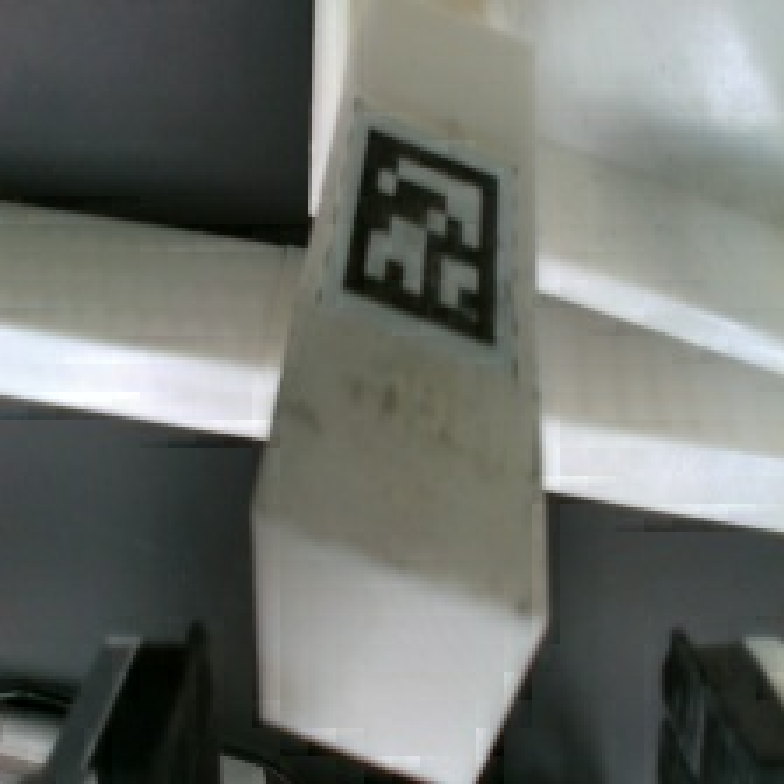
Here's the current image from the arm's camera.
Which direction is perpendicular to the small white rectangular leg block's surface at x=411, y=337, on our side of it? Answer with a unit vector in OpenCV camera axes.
x=0.12, y=-0.63, z=-0.77

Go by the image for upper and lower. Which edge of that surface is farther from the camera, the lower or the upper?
upper

